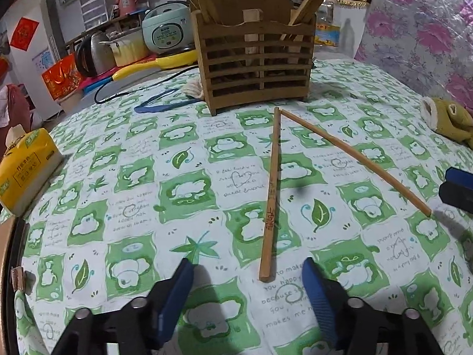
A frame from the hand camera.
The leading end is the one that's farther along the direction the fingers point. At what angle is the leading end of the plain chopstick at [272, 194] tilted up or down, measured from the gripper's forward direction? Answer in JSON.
{"direction": "up", "degrees": 38}
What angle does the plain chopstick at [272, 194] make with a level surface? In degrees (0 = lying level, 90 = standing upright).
1 deg
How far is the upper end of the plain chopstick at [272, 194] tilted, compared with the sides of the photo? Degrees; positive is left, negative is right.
-4
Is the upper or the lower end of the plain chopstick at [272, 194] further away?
the upper end
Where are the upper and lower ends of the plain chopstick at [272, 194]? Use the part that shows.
[277, 107] and [264, 281]
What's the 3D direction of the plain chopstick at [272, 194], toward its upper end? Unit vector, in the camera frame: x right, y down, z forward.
[0.17, -0.69, 0.70]
